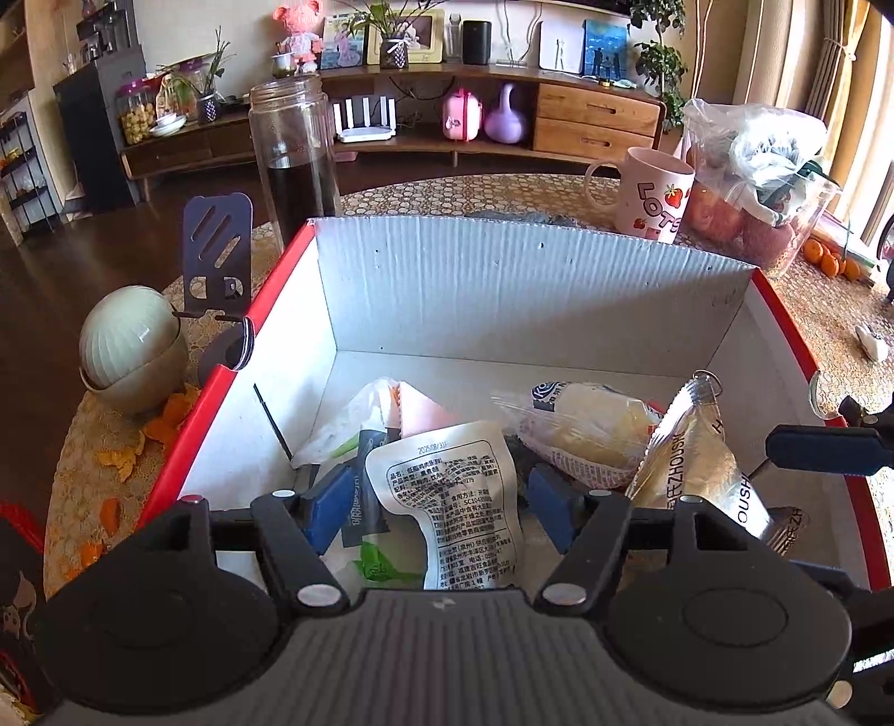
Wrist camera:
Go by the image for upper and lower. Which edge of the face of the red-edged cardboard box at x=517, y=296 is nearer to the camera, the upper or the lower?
Upper
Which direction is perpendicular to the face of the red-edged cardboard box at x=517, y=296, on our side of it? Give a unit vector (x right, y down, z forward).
(-0.10, 0.70, -0.70)
